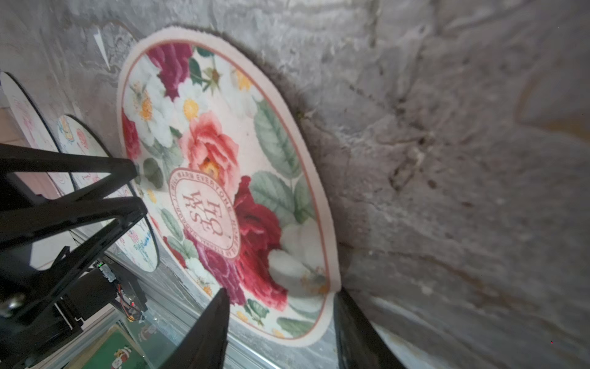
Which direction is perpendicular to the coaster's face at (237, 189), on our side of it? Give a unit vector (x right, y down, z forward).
x=-0.47, y=0.41, z=-0.79

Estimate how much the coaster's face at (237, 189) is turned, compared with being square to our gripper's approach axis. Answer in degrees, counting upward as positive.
-1

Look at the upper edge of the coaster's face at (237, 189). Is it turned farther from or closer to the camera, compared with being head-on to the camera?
Closer

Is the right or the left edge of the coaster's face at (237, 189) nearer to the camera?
Right

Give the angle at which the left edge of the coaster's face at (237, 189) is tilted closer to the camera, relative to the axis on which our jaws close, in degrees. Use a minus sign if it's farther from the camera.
-30

